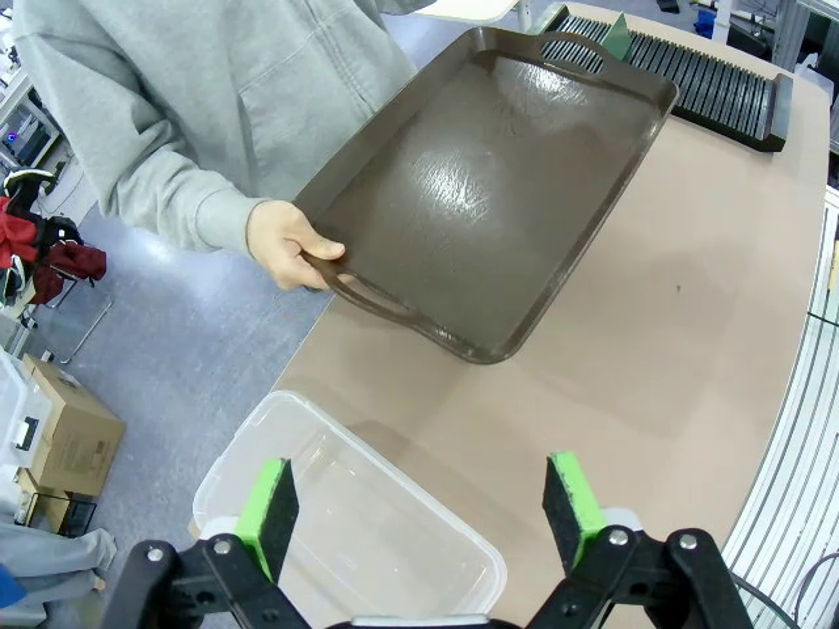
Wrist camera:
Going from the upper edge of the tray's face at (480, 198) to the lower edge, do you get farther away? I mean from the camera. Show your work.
Normal (right, down, forward): x=-0.34, y=-0.36, z=-0.87
Result: no
